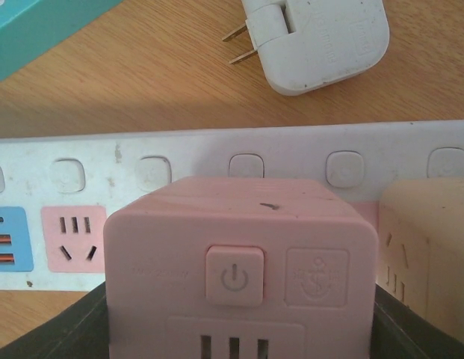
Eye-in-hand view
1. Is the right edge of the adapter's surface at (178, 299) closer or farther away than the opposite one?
Closer
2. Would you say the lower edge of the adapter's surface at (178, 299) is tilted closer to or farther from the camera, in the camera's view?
Farther from the camera
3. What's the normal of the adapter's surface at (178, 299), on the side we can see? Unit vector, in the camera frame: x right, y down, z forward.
[-0.10, 0.13, -0.99]
